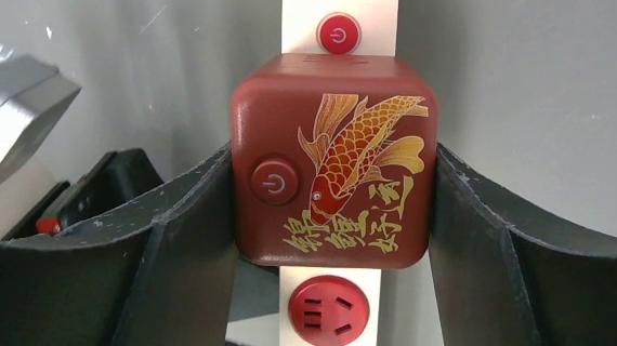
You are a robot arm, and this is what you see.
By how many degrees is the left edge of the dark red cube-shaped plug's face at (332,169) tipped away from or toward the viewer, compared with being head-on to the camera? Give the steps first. Normal (right, down, forward): (-0.11, 0.31, -0.94)
Result: away from the viewer by 3°
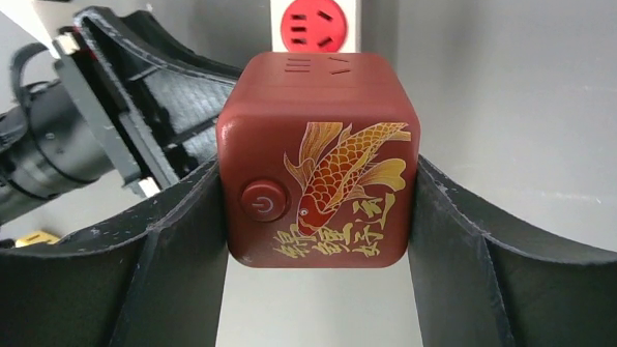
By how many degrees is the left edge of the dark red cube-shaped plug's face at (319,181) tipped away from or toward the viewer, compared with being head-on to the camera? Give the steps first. Normal (right, down, forward): (-0.05, 0.43, -0.90)
Result: away from the viewer by 2°
